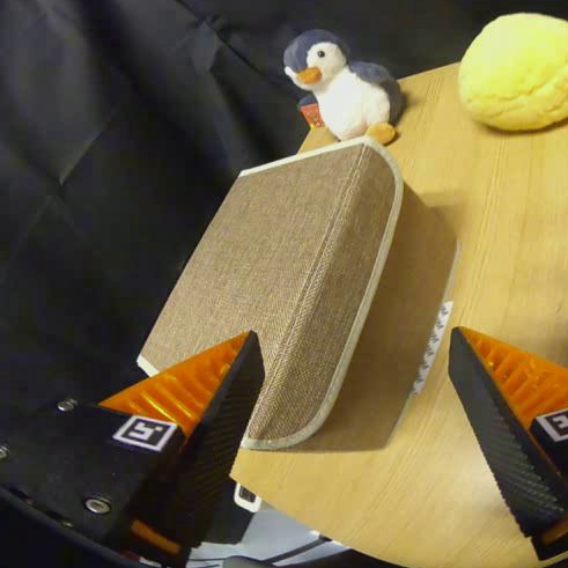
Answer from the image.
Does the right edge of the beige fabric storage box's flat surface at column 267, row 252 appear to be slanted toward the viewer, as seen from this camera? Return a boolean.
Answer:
True
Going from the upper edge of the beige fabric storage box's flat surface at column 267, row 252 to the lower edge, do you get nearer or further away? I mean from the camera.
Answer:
Nearer
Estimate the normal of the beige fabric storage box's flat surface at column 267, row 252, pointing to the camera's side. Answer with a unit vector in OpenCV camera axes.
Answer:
[-0.70, -0.38, -0.60]
